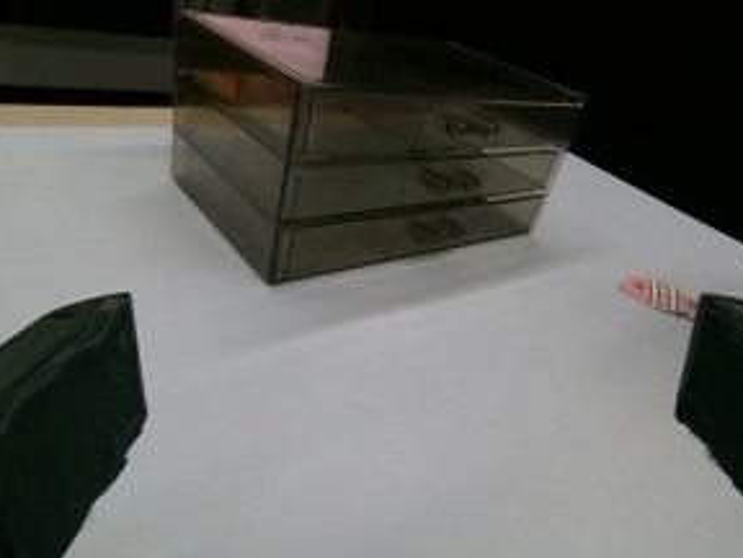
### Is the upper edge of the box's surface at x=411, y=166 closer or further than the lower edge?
Closer.

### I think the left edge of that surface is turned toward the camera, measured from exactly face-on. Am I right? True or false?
True.

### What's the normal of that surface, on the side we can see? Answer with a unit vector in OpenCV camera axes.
(0.60, 0.51, -0.62)

